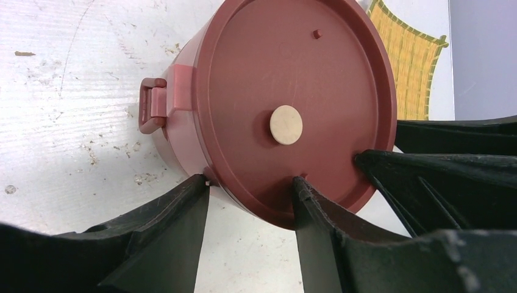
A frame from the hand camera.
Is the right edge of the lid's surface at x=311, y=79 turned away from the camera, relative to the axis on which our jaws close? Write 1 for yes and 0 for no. 1
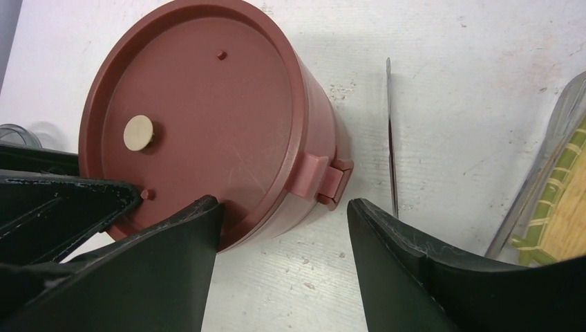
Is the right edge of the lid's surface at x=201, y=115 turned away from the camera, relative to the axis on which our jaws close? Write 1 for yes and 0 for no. 0
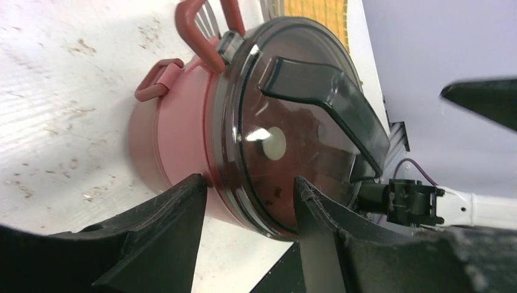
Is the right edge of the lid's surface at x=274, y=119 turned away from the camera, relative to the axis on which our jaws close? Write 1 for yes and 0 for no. 1
